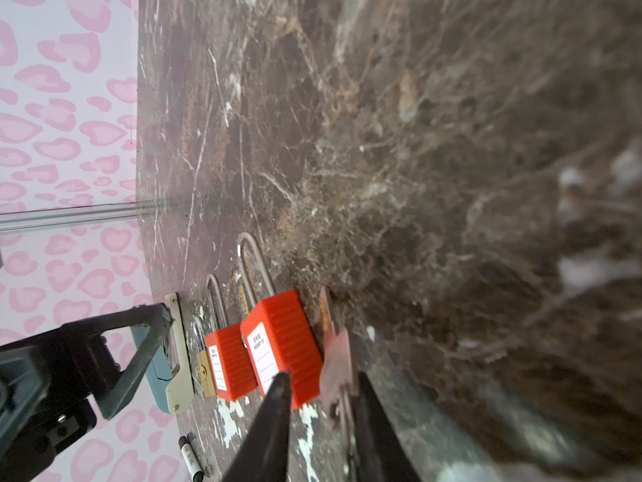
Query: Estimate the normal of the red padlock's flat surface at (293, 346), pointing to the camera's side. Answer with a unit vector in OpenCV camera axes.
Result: [0.40, -0.48, -0.78]
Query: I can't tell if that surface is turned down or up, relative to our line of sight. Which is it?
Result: Up
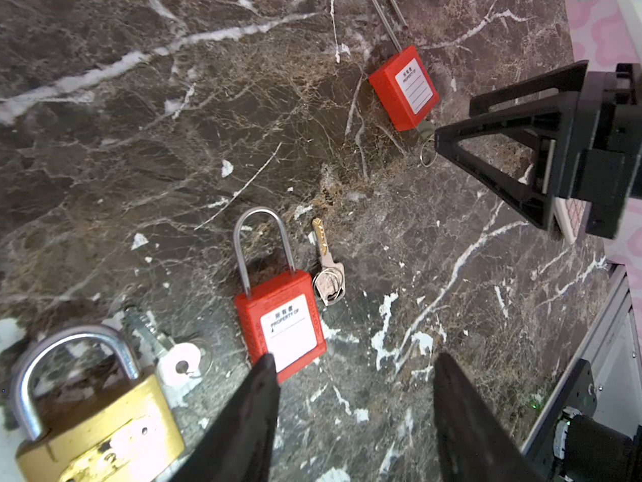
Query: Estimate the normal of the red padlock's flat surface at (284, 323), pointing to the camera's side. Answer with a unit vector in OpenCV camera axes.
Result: [0.53, 0.10, -0.84]
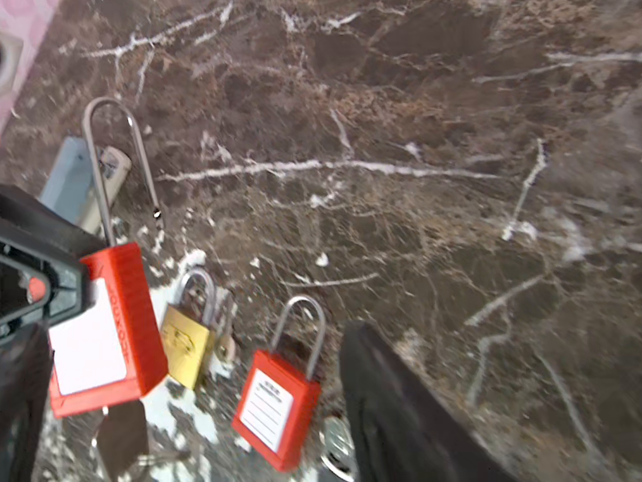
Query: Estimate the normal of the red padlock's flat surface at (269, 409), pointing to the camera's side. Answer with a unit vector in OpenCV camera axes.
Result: [-0.41, -0.18, -0.89]
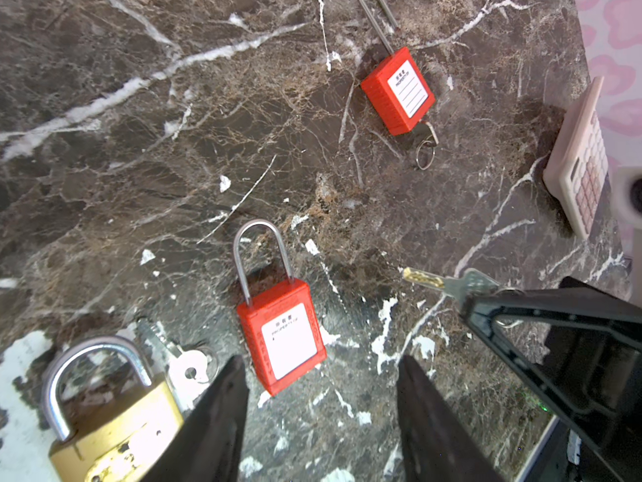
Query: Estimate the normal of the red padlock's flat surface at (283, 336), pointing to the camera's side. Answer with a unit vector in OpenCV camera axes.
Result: [0.52, 0.09, -0.85]
